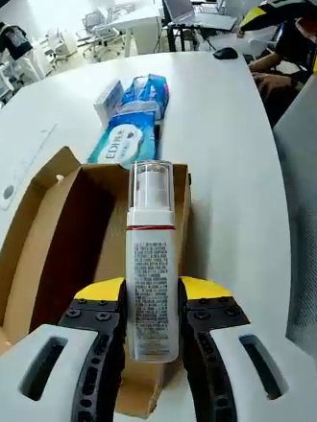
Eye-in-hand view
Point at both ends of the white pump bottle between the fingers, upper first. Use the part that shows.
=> <151, 160> and <152, 364>
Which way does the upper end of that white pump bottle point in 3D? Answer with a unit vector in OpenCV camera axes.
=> [-0.01, -0.97, 0.26]
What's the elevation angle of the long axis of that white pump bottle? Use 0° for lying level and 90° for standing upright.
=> 12 degrees
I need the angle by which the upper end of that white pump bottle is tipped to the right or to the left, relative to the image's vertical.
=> 0 degrees
